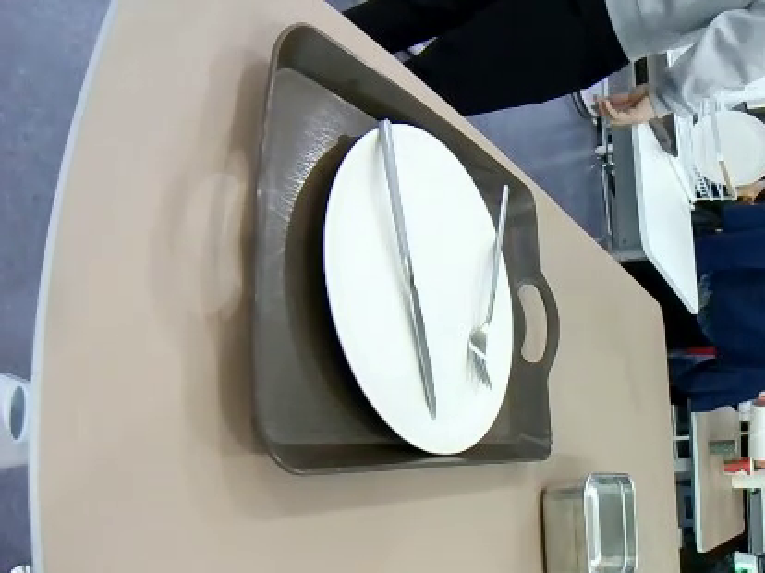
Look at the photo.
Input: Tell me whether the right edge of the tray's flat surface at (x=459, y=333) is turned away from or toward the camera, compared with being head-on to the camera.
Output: Away.
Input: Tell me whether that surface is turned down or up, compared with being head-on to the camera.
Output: Up.
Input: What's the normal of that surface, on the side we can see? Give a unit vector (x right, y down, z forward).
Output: [0.74, -0.20, -0.65]
